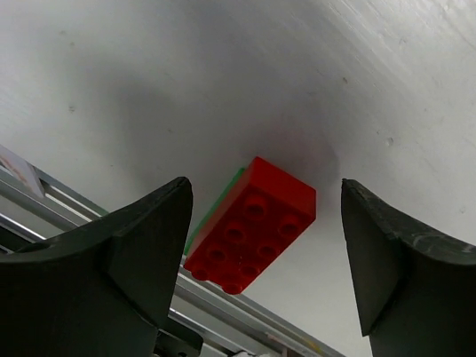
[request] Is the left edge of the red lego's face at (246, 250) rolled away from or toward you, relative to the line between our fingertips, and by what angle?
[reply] 3° away from me
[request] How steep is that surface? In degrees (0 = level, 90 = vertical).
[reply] 4°
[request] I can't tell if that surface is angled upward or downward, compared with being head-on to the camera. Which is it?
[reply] downward
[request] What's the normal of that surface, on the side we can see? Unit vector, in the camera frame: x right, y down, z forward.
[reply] x=-0.16, y=0.56, z=-0.81
